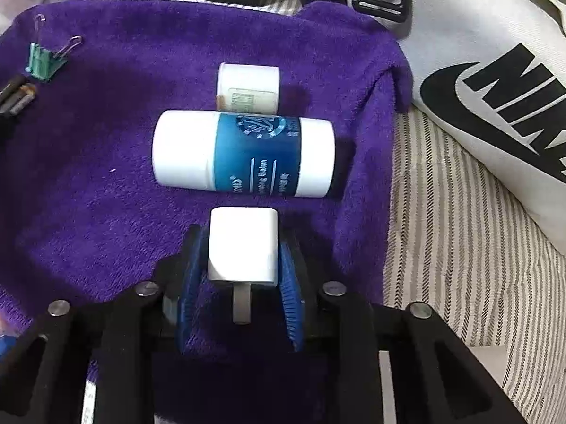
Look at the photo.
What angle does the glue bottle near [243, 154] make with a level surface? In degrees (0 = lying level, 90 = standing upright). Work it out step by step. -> Ends: left [152, 145]; right [334, 164]
Axis, right to left (right, down, forward): x=-0.99, y=-0.10, z=-0.09
Up: x=0.13, y=-0.35, z=-0.93
Result: 0 degrees.
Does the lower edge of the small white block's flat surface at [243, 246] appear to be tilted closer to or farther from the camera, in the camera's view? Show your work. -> Normal (right, down, forward): x=0.06, y=-0.34, z=-0.94
Result: Closer to the camera.
